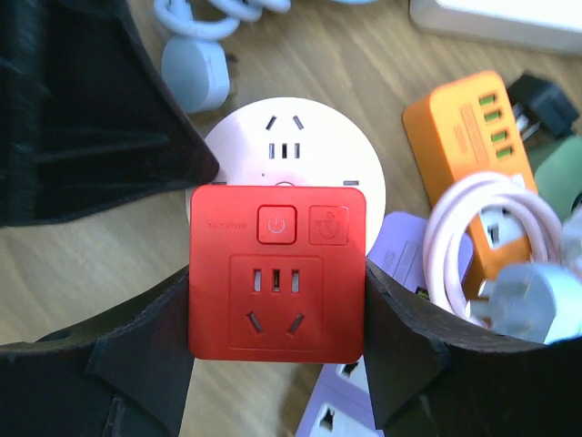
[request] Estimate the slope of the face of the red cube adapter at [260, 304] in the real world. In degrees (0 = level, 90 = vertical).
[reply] 10°
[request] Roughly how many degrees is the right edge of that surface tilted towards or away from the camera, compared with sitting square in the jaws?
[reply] 0°
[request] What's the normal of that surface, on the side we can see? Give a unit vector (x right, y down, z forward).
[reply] [-0.01, 0.02, -1.00]
